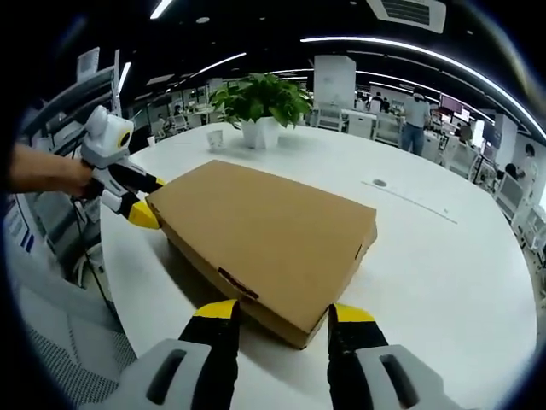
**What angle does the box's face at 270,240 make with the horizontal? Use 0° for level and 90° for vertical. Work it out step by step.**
Normal (right, down, forward): (-0.08, -0.82, -0.57)
Up: (-0.05, -0.83, -0.56)
Result: 2°.

